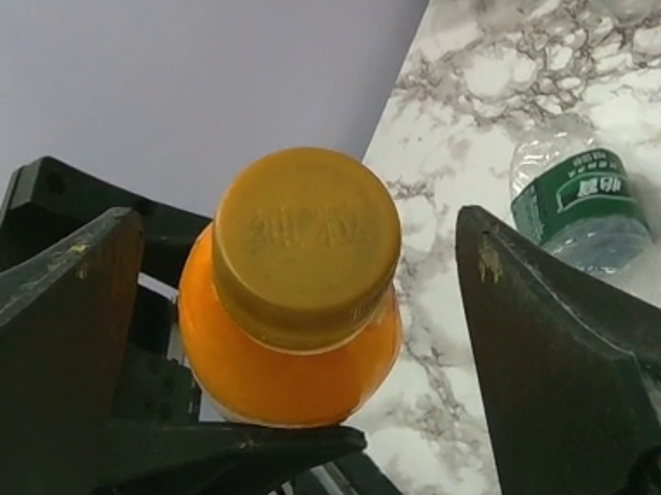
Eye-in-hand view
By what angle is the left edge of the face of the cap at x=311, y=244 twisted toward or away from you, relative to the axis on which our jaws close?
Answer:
toward by 3 degrees
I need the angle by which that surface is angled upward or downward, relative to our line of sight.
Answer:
up by 22 degrees
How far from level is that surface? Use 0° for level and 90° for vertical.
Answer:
62 degrees
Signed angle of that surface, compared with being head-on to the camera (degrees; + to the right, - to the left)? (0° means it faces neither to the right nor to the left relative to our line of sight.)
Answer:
1
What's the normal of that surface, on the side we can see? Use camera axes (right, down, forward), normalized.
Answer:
(0.05, -0.37, -0.93)
